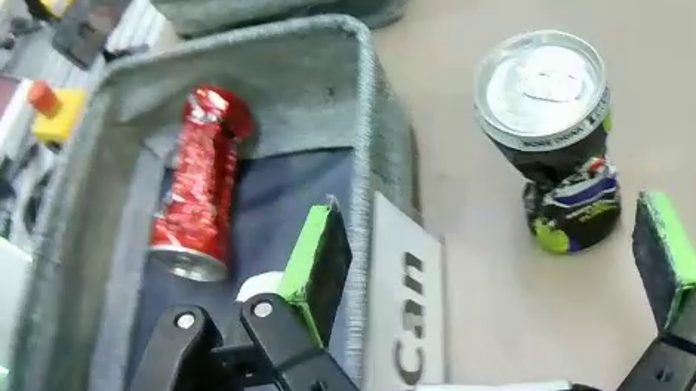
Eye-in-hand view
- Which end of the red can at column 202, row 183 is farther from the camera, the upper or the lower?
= Upper
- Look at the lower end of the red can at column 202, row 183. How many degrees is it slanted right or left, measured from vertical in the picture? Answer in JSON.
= {"direction": "left", "degrees": 9}
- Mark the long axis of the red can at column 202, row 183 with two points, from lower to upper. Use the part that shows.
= column 190, row 279 and column 219, row 88
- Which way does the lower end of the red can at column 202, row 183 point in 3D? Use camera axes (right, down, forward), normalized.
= [-0.01, 0.90, -0.43]
